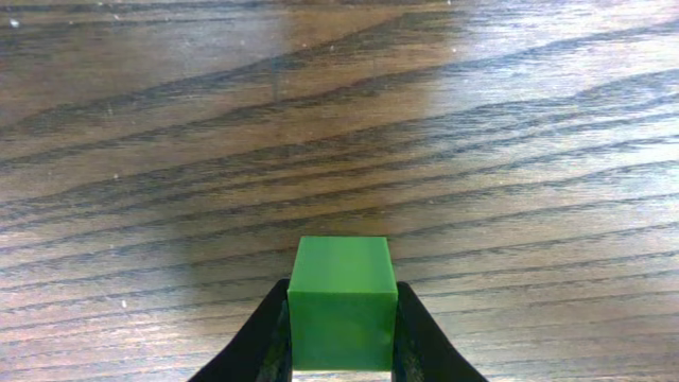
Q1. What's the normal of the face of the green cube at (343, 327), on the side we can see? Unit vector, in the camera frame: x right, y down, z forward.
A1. [-0.03, 0.23, -0.97]

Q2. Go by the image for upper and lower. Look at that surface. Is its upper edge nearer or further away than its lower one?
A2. Nearer.

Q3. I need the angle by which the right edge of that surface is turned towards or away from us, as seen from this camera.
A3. 1° towards.

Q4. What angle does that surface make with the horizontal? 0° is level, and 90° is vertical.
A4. 7°.

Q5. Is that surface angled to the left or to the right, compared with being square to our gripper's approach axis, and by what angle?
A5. 1° left.

